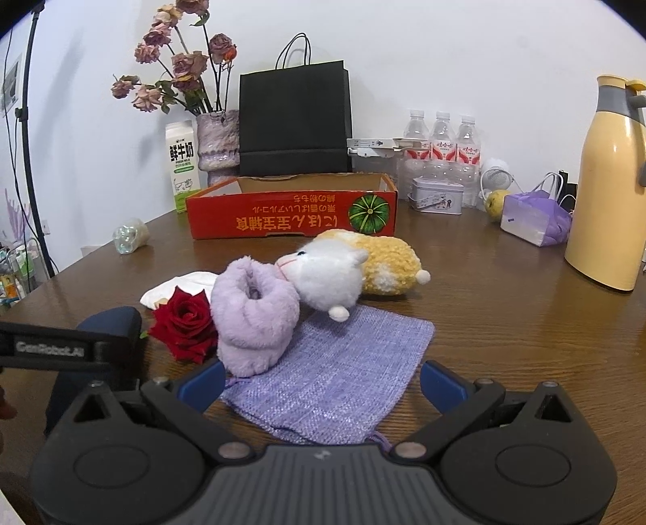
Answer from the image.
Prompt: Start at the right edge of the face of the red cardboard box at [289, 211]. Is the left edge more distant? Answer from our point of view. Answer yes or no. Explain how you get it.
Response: Normal (right, down, forward): [-0.10, 0.44, -0.89]
Result: yes

